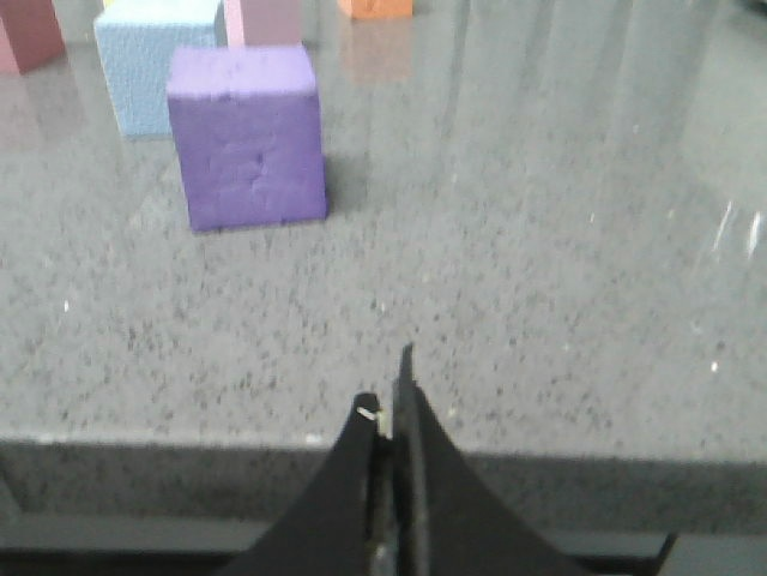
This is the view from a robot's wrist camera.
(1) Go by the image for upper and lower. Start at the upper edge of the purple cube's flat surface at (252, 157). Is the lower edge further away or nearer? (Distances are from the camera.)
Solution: Further away.
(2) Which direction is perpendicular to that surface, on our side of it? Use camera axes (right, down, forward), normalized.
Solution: x=0.22, y=0.57, z=-0.79
